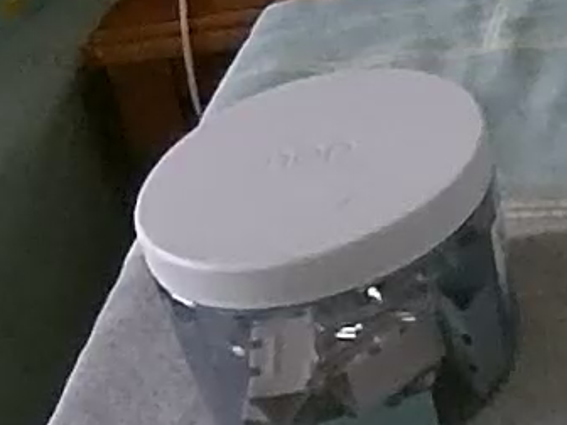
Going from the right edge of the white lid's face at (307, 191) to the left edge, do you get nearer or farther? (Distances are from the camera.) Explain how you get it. Normal (right, down, forward): [-0.26, -0.82, -0.51]
Result: Farther.
